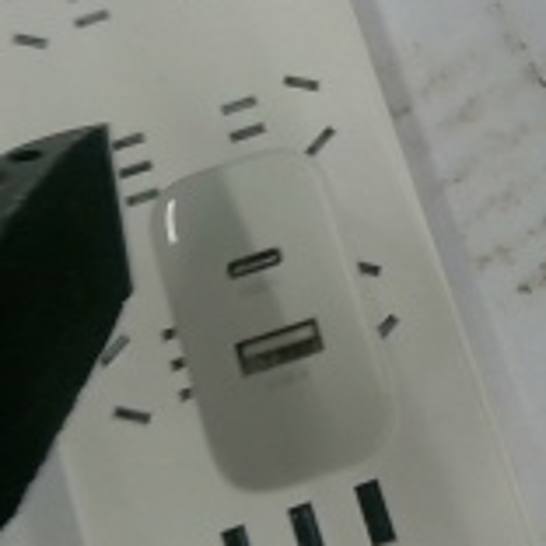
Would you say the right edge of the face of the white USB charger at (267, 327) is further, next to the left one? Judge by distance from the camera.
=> No
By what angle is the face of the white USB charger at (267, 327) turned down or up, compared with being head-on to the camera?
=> 0°
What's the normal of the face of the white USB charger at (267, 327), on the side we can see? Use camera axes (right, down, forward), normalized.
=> [-0.14, -0.06, -0.99]
